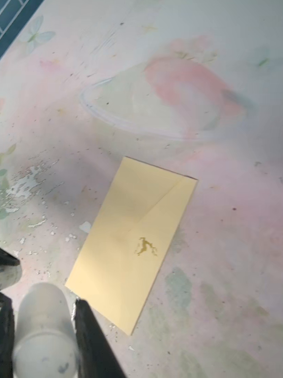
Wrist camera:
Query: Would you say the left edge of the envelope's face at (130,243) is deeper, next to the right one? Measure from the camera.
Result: Yes
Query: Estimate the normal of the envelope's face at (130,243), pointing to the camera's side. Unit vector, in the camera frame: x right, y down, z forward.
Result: (-0.13, -0.29, -0.95)
